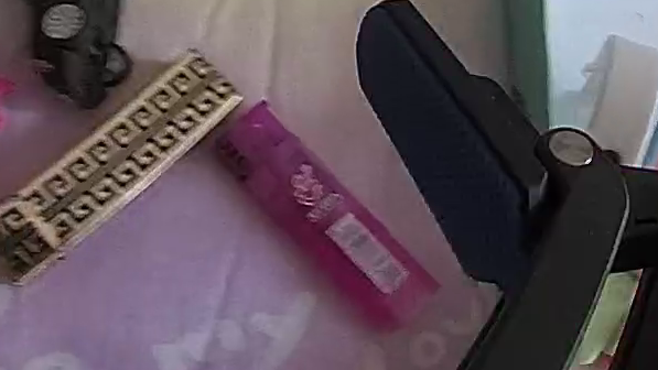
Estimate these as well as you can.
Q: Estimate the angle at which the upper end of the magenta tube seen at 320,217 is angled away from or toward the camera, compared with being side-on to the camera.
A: 7 deg toward the camera.
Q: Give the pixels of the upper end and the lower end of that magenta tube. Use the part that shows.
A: 229,118 and 411,312
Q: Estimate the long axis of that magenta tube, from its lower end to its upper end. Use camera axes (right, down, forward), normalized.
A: (-0.67, -0.73, -0.09)
